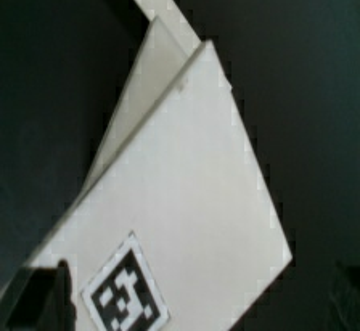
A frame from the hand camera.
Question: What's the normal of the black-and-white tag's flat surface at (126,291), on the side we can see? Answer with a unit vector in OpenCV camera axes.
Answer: (0.03, 0.24, -0.97)

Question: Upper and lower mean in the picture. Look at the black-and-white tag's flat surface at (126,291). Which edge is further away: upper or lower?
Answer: Lower

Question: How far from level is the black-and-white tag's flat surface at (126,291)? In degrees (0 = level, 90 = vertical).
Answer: 6 degrees

